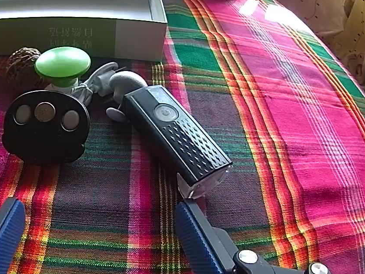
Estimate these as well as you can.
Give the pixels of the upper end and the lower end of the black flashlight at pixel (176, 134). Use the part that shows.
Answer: (134, 86) and (216, 184)
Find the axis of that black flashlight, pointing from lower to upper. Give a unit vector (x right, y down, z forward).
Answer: [-0.58, -0.68, 0.46]
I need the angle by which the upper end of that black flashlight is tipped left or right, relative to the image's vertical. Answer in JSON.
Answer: {"direction": "left", "degrees": 40}
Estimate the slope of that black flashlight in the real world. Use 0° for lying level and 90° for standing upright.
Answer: 2°
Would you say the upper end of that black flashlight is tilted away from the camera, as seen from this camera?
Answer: Yes
